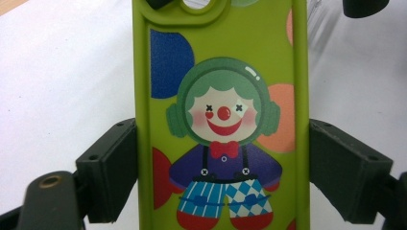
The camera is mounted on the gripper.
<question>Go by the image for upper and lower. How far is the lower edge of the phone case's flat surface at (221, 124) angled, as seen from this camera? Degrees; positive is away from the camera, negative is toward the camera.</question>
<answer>3</answer>
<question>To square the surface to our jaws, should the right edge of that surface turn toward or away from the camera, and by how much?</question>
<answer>turn it away from the camera by 2°</answer>
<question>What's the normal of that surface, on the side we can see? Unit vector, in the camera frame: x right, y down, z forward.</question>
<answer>x=-0.03, y=0.00, z=-1.00</answer>
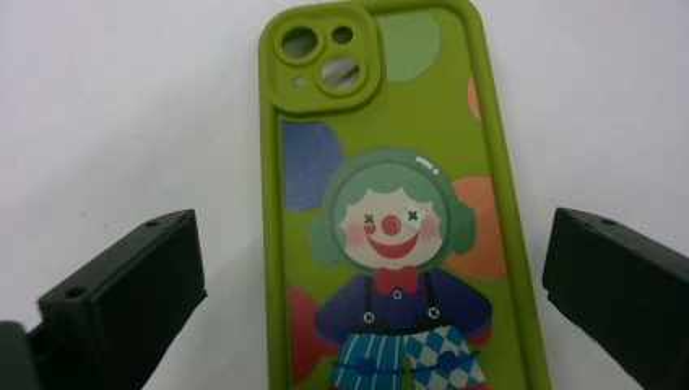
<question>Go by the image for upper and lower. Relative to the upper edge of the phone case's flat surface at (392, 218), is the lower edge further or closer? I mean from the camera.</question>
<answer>closer</answer>
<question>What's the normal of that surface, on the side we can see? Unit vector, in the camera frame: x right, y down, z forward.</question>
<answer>x=-0.07, y=-0.22, z=-0.97</answer>
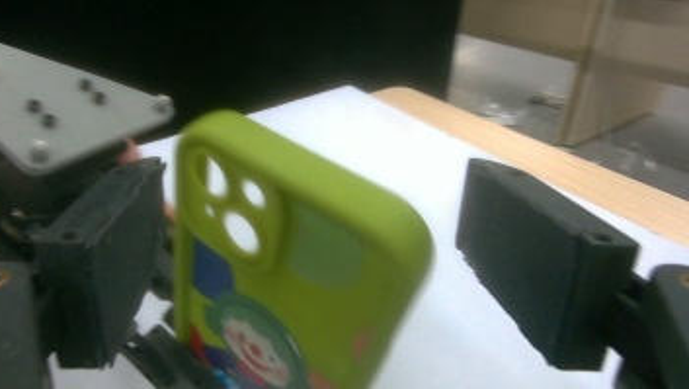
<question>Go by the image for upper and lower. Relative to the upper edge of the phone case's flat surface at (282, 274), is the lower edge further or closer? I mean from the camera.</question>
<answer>further</answer>
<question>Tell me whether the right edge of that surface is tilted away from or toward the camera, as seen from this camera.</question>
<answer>toward</answer>
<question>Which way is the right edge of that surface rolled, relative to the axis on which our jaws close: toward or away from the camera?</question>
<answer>toward</answer>
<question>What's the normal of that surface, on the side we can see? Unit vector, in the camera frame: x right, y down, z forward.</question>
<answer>x=-0.44, y=0.47, z=-0.76</answer>
